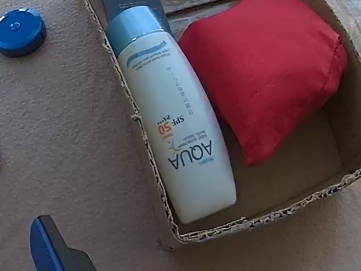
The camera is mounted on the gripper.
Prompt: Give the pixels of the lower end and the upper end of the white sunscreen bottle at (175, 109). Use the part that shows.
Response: (208, 215) and (126, 9)

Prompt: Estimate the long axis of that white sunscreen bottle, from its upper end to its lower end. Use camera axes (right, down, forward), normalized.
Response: (0.35, 0.89, -0.30)

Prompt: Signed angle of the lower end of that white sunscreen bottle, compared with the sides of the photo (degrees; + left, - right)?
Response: -22

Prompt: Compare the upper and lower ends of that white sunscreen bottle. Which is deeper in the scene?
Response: Upper.

